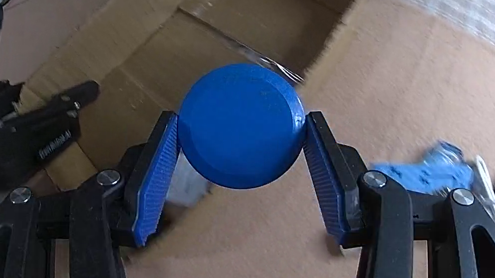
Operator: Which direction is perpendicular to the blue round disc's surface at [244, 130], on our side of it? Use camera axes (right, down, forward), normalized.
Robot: x=-0.02, y=-0.02, z=-1.00
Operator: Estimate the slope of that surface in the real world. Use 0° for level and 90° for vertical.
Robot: 17 deg.
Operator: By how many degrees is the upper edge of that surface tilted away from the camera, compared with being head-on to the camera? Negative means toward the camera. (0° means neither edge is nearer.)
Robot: 3
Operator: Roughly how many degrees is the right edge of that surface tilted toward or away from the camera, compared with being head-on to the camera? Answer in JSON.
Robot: {"direction": "toward", "degrees": 2}
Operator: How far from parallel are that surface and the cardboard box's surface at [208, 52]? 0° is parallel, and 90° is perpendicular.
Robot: 18 deg.
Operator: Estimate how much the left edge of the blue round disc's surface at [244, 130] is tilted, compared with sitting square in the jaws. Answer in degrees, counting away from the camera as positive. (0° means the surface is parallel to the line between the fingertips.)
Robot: 2
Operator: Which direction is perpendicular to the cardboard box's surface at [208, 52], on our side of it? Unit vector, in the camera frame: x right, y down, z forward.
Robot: x=-0.13, y=-0.30, z=-0.95
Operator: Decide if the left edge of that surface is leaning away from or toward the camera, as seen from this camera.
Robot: Away.
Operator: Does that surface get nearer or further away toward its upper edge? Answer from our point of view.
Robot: Further away.
